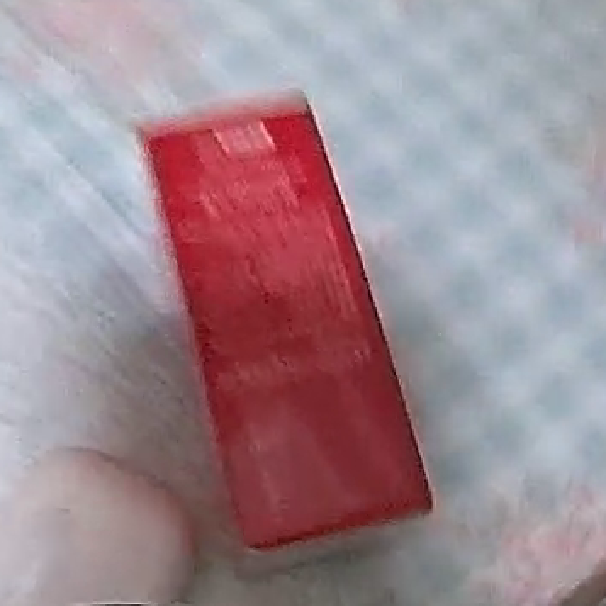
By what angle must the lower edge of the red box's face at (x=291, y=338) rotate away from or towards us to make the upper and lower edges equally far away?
turn it 20° away from us

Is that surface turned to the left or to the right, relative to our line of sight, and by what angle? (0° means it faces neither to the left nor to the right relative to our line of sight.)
6° to the right

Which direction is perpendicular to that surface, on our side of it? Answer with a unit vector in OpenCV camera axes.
(0.10, -0.38, -0.92)

